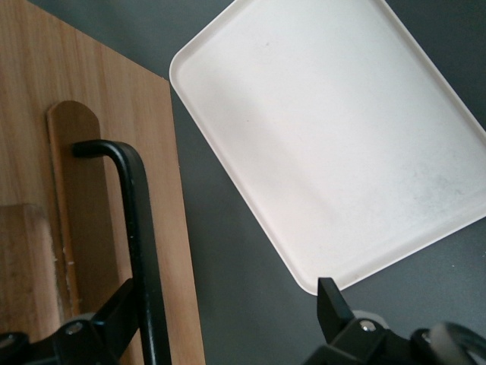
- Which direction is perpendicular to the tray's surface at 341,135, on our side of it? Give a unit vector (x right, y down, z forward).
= (-0.30, 0.06, -0.95)
